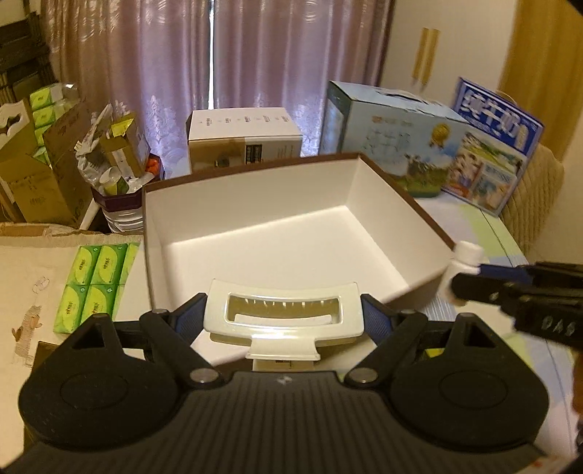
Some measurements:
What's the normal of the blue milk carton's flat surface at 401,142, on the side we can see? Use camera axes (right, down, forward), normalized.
x=0.17, y=0.73, z=-0.66

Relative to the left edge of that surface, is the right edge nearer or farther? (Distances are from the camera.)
farther

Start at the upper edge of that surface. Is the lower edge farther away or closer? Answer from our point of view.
farther away

